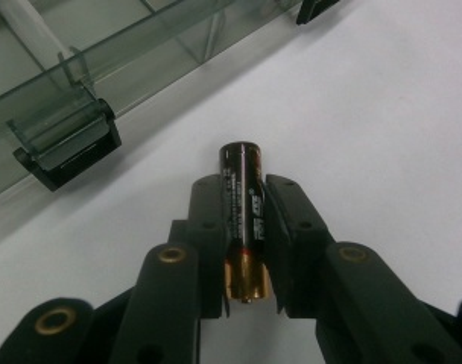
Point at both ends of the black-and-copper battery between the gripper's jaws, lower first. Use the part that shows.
(247, 302) and (240, 142)
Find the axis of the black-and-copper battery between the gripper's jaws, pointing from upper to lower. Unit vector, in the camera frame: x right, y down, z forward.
x=0.03, y=0.98, z=-0.20
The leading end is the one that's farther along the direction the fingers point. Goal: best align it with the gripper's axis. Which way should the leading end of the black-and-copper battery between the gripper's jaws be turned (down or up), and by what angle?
turn it down by 61°
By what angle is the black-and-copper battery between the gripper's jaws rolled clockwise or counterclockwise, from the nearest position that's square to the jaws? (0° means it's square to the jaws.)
counterclockwise by 1°
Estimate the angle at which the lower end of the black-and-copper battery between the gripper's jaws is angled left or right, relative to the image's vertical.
right by 2°
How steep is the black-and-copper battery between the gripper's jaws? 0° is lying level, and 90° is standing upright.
4°
